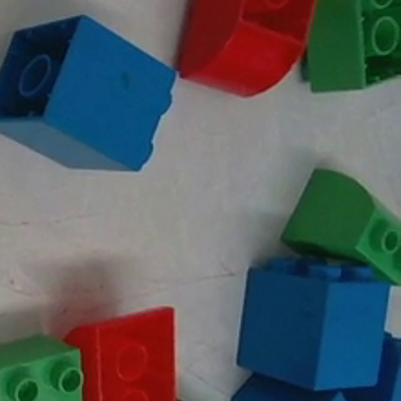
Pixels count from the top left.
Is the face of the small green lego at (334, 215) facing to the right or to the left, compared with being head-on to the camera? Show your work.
Normal (right, down, forward): [-0.51, -0.49, -0.71]
Result: Left
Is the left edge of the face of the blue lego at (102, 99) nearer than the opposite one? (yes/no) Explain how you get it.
Normal (right, down, forward): [0.72, 0.11, -0.69]
Result: Yes
